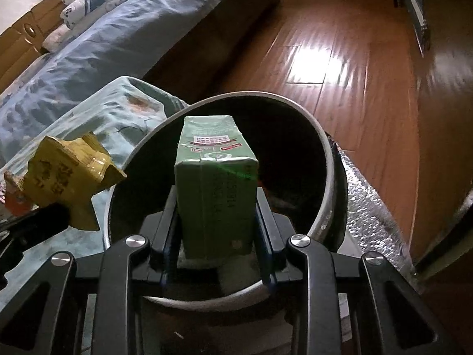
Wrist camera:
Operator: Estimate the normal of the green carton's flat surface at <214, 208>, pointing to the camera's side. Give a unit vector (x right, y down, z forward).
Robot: (0.13, 0.38, -0.92)
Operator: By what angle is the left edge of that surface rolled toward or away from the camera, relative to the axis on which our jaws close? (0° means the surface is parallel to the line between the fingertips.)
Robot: 3° toward
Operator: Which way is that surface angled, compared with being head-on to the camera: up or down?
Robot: Down
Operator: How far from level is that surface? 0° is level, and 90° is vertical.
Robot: 63°
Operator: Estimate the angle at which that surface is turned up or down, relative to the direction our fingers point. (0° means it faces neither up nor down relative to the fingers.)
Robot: 4° up
